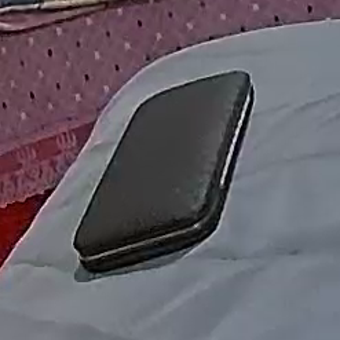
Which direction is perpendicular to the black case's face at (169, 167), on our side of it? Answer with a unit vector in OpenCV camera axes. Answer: x=-0.38, y=-0.82, z=-0.42
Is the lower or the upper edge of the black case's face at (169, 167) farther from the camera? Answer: Upper.
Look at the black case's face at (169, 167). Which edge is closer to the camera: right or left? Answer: Right.
